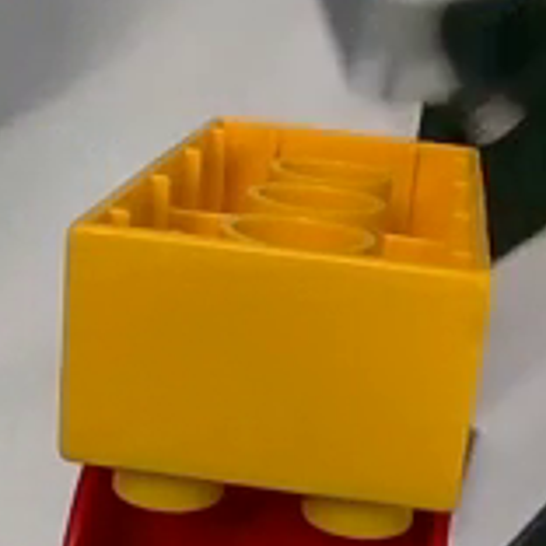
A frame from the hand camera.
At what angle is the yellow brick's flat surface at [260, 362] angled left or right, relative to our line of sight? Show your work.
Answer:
Normal (right, down, forward): [-0.16, 0.24, -0.96]
Result: left by 10 degrees
